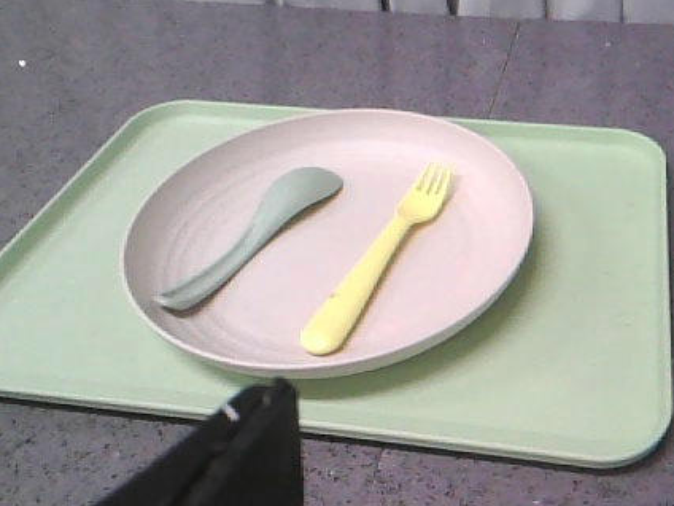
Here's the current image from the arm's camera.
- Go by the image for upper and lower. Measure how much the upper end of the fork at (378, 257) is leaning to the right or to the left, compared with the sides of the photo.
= 36 deg to the right
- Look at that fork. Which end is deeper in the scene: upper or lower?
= the upper end
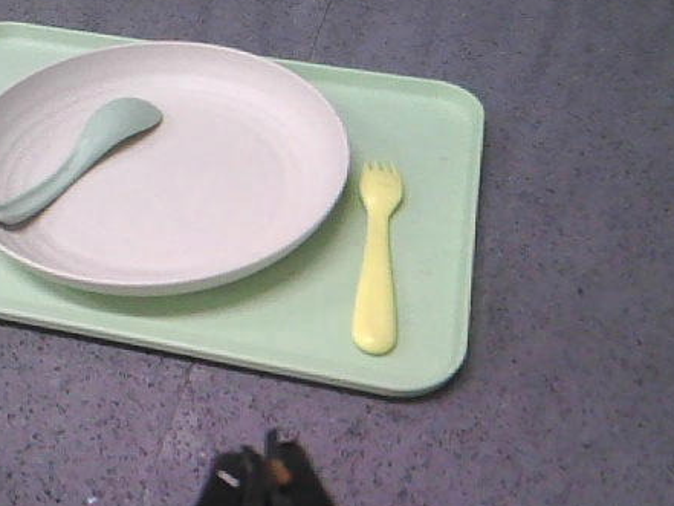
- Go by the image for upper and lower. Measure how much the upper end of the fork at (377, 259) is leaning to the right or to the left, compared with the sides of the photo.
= 3 deg to the right
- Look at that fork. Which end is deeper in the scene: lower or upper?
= the upper end
